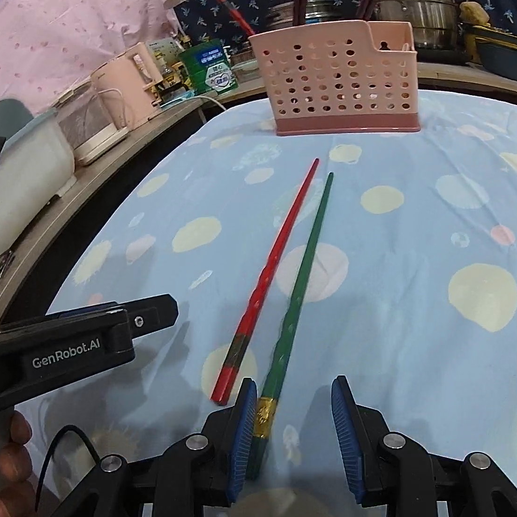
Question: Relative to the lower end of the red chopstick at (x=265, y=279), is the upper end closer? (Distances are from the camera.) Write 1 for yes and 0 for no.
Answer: 0

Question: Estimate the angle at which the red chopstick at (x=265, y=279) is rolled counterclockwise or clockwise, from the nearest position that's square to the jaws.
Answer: 21° clockwise

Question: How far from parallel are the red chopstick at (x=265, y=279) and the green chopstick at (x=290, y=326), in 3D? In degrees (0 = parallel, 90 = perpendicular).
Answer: 2°

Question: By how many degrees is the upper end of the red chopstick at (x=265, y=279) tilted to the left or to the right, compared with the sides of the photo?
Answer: 22° to the right

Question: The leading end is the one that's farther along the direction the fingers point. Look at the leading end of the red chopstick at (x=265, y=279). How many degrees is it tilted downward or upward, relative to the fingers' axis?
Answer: 44° upward

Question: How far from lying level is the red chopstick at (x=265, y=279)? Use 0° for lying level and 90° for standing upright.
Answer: 1°

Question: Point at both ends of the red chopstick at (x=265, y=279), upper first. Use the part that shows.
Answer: (x=317, y=158) and (x=218, y=404)

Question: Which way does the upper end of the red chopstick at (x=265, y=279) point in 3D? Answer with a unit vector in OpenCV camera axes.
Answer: [0.32, -0.72, 0.62]

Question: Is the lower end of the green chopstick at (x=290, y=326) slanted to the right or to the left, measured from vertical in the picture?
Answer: to the left

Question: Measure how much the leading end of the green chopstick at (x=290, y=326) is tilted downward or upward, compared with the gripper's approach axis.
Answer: 43° upward

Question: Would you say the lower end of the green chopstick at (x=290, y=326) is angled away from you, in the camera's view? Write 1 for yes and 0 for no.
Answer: 0

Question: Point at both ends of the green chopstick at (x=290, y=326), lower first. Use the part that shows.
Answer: (x=248, y=479) and (x=331, y=172)

